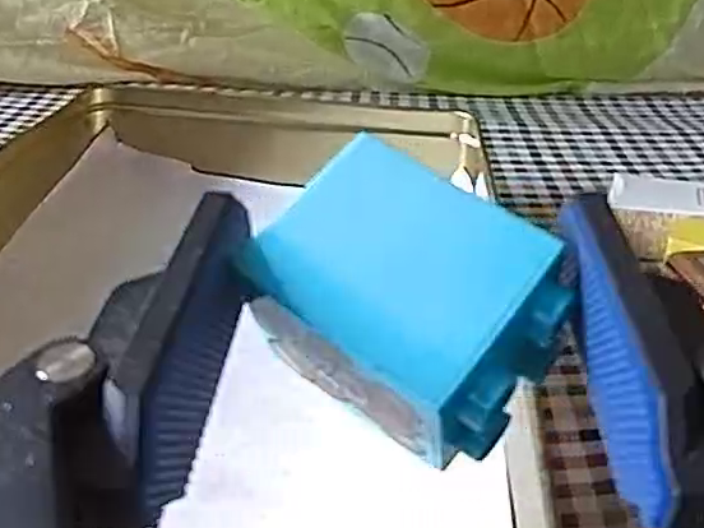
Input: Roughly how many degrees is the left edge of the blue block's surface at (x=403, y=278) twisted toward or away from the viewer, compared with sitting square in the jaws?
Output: 5° away
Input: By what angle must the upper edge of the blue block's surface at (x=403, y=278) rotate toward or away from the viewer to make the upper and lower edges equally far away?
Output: turn it 30° toward the viewer
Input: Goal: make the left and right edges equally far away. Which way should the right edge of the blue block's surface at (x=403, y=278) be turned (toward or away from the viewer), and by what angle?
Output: turn it 5° away from the viewer
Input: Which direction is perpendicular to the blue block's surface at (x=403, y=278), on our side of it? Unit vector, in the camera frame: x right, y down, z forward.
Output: [-0.13, -0.51, -0.85]
